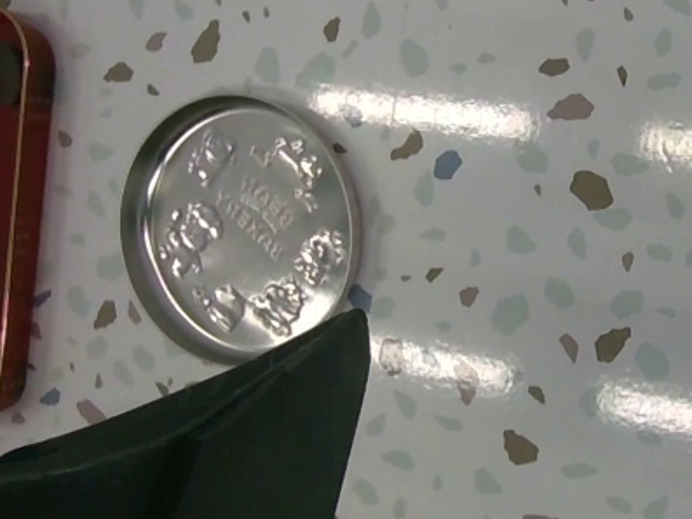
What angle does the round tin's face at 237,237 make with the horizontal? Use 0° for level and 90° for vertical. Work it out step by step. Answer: Normal (right, down, forward): x=-0.52, y=0.09, z=-0.85
Up: x=-0.52, y=0.09, z=-0.85
Result: 0°.
